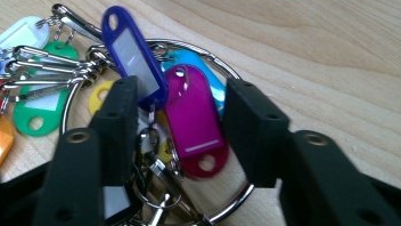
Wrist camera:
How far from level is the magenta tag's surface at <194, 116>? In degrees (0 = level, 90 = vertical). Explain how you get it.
Normal (right, down, forward): x=0.18, y=-0.24, z=-0.96
Up: x=0.15, y=-0.34, z=-0.93
Result: 6°
